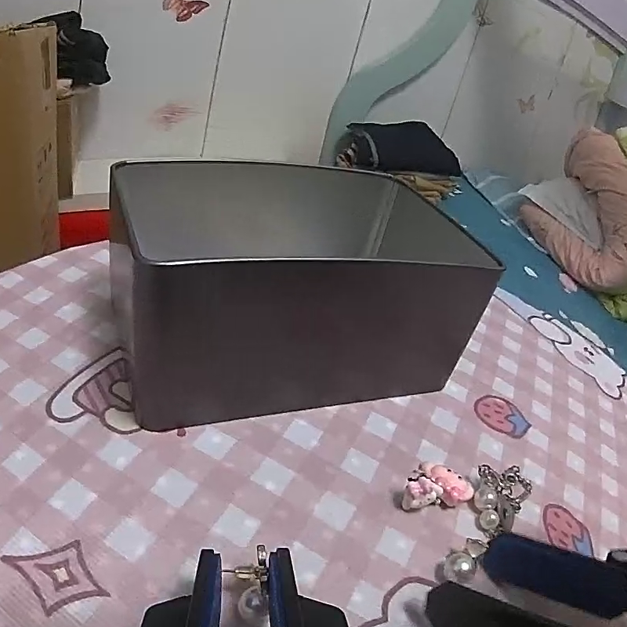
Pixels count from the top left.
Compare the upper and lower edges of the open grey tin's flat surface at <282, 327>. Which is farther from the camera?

Lower.

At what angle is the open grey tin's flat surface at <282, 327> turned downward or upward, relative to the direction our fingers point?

37 degrees down.

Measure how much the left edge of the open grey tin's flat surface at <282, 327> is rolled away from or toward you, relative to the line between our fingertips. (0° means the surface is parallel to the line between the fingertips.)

18 degrees toward.

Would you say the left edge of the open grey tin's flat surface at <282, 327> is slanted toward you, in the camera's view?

Yes.

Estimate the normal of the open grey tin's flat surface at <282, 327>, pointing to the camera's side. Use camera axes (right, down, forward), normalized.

x=0.39, y=0.59, z=-0.71

